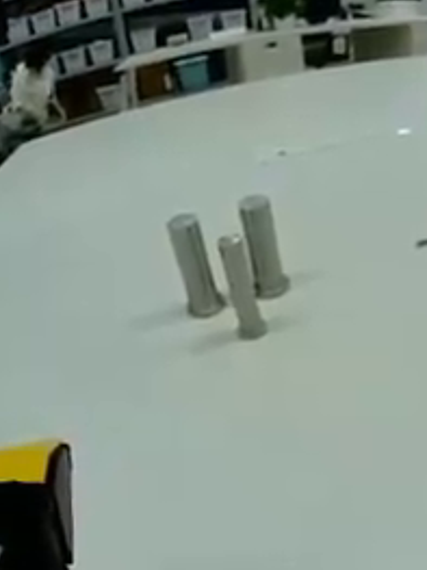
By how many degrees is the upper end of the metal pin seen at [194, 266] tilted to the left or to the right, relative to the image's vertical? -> 16 deg to the left
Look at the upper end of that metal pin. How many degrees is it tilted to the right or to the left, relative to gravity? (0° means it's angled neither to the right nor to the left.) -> 0 deg
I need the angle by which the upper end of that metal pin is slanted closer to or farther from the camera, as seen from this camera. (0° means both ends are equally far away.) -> 28 deg closer to the camera
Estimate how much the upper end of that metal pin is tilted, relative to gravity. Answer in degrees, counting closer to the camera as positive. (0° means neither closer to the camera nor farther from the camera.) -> -2
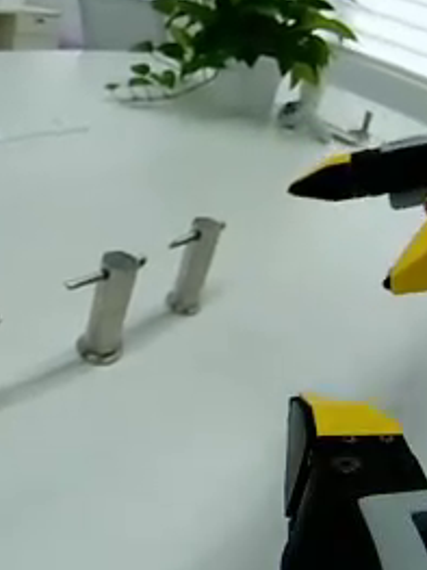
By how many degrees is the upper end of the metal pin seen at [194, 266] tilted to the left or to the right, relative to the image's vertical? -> 17 deg to the right
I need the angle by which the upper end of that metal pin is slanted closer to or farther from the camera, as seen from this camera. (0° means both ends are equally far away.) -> 29 deg closer to the camera
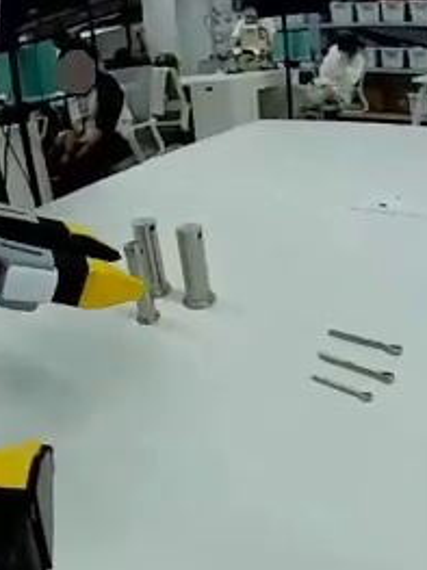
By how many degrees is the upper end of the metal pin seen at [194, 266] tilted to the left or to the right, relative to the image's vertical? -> 8 deg to the left
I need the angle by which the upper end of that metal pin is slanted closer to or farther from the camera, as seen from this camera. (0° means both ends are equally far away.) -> 24 deg closer to the camera
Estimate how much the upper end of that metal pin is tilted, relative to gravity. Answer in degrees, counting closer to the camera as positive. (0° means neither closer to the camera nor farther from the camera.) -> -1
